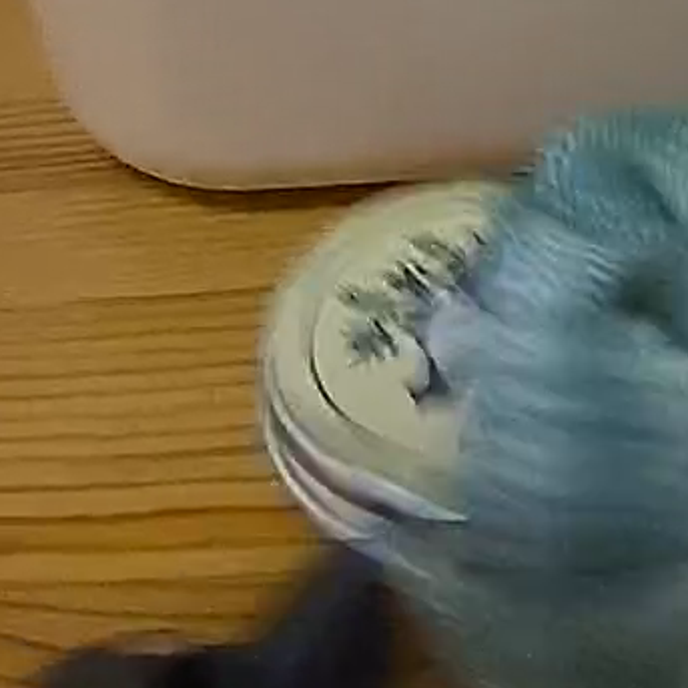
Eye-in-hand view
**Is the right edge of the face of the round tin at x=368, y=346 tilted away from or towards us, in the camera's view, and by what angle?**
towards us by 7°

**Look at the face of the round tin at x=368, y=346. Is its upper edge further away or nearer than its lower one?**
further away

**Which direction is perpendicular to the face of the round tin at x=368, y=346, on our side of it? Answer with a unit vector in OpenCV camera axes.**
x=-0.10, y=-0.61, z=-0.78

